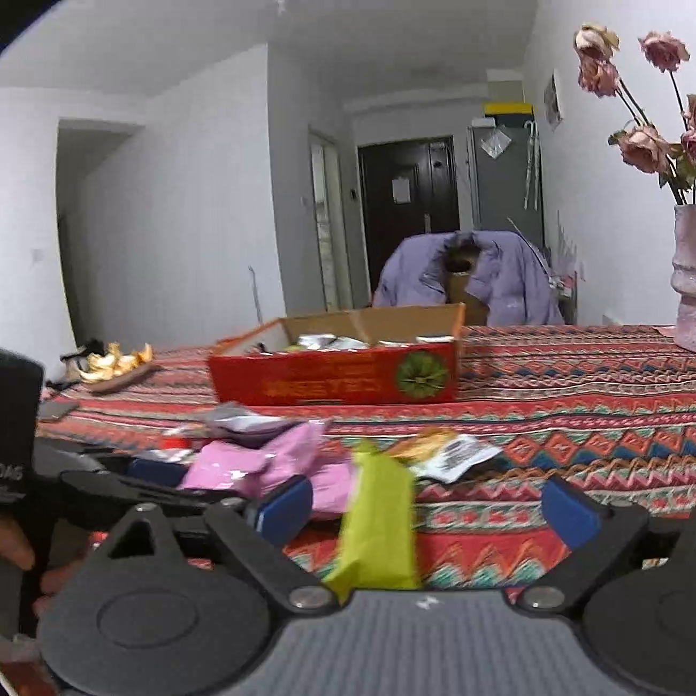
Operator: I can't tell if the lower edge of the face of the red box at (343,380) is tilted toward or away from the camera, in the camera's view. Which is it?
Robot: away
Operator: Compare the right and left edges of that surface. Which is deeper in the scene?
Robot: left
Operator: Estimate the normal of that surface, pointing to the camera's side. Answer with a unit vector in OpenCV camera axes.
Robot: x=-0.30, y=0.32, z=-0.90
